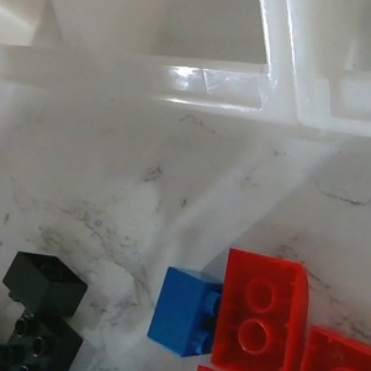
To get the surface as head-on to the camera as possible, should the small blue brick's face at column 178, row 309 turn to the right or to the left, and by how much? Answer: turn it to the right by 28 degrees
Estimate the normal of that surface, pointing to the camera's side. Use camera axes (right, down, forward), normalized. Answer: [-0.45, -0.23, -0.86]
